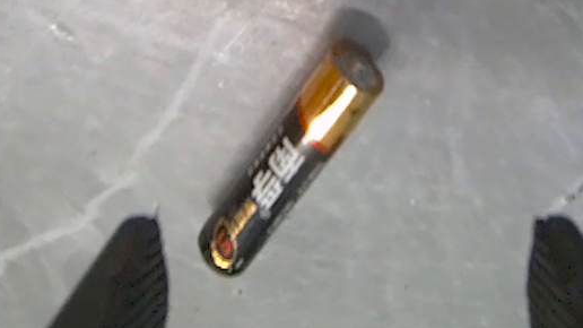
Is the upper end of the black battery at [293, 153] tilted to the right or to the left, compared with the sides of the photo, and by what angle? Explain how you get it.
Ends: upper [367, 50]; lower [211, 267]
Result: 36 degrees to the right

